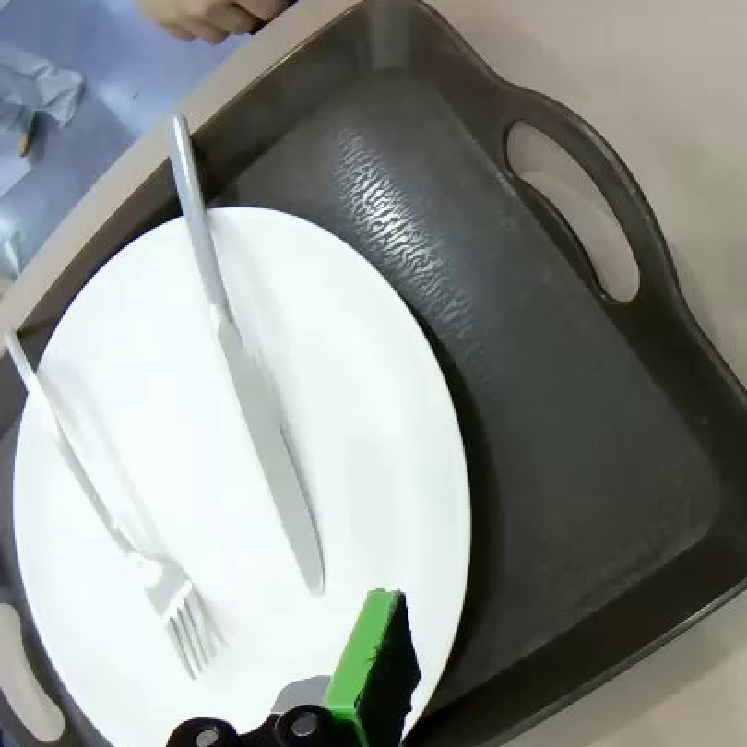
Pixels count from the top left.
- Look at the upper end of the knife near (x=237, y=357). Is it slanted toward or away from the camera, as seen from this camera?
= Away from the camera.
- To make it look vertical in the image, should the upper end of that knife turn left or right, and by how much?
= Turn it 18 degrees right.
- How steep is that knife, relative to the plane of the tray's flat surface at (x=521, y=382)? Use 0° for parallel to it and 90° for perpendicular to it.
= 8 degrees.
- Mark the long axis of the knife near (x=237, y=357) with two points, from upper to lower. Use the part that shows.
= (x=172, y=115) and (x=329, y=590)
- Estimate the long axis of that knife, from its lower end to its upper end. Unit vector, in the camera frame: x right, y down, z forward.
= [-0.37, -0.92, 0.17]
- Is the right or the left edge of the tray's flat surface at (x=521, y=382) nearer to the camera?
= The right edge.
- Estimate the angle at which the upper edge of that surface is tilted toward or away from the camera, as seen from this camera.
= 8 degrees away from the camera.
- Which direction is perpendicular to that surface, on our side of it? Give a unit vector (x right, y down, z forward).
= [-0.43, -0.15, -0.89]
